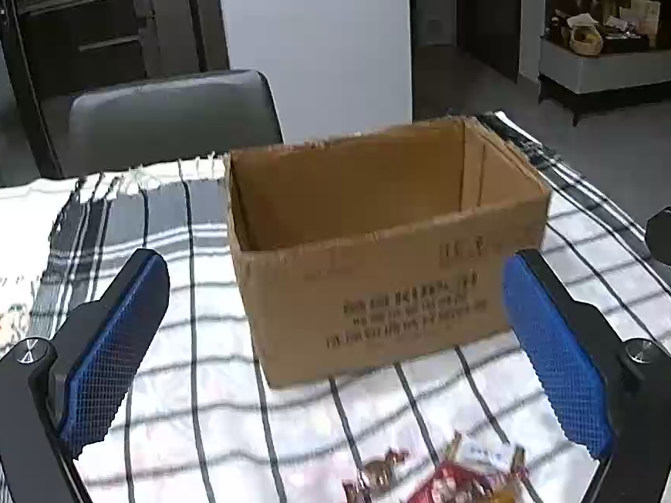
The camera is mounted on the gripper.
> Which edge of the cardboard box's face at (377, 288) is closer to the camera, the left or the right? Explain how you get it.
Normal (right, down, forward): (0.21, 0.63, -0.75)
Result: Left.
